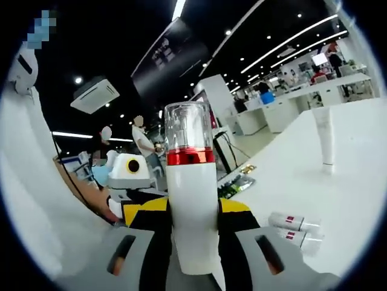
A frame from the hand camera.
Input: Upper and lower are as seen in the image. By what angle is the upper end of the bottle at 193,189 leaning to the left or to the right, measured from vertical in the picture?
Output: left by 5°
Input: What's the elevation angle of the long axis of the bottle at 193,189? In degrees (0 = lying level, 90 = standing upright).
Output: 63°
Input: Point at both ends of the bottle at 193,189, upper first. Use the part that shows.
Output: 187,101 and 201,274
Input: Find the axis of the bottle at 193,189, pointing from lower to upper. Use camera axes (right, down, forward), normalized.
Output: x=-0.07, y=-0.99, z=0.12
